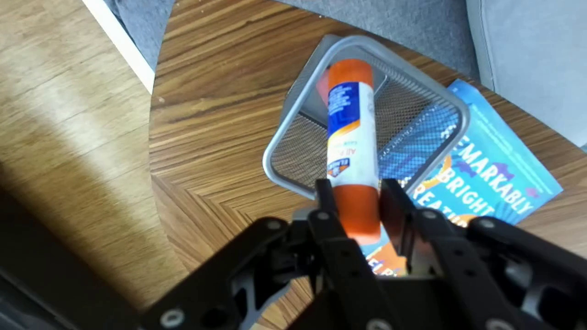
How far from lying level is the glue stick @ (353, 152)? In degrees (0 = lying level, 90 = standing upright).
57 deg
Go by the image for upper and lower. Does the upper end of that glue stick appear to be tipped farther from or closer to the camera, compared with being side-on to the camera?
farther from the camera
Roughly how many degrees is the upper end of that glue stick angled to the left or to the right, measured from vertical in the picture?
4 deg to the left
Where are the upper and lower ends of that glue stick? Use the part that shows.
(347, 59) and (359, 244)
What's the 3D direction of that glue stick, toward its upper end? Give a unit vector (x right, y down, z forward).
x=0.02, y=-0.90, z=0.45
